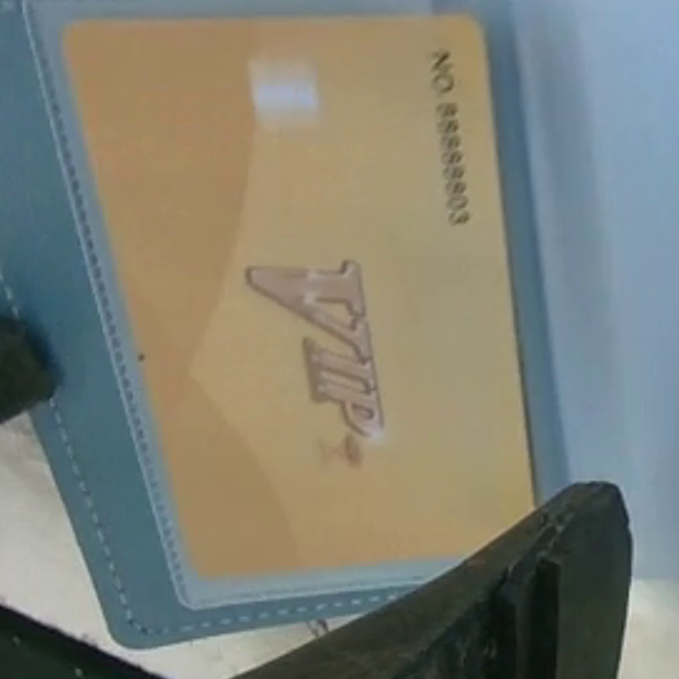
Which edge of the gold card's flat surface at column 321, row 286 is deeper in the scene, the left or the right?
The left edge.
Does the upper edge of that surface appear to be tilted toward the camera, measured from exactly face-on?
Yes.
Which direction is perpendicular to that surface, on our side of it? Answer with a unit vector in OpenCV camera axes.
x=-0.17, y=0.35, z=-0.92
